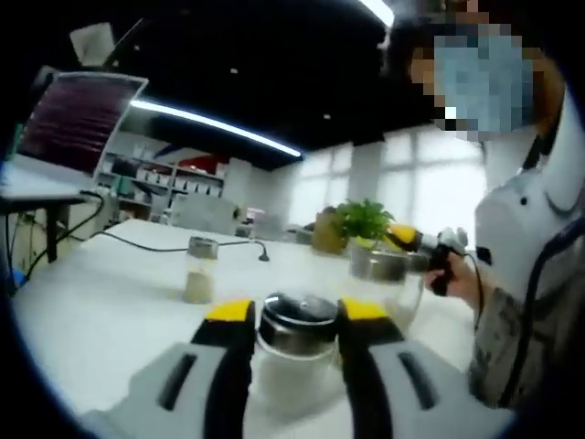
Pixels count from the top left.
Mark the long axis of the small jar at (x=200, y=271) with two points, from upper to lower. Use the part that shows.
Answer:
(x=204, y=238) and (x=198, y=304)
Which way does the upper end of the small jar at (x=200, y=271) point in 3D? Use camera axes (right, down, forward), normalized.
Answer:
x=0.17, y=-0.98, z=0.08
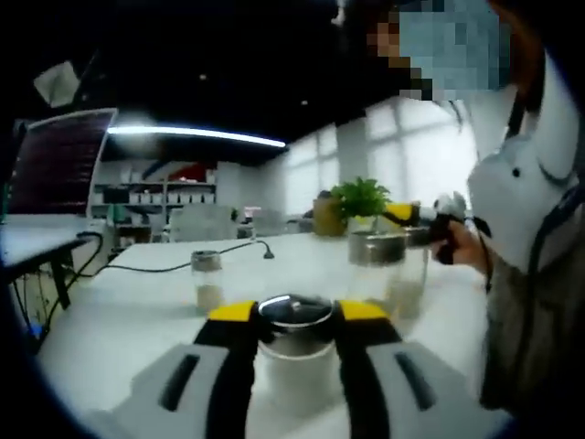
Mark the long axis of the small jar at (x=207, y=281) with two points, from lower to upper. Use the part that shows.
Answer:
(x=210, y=312) and (x=206, y=250)
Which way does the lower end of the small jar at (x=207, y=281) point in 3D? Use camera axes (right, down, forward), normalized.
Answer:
x=-0.02, y=1.00, z=-0.05
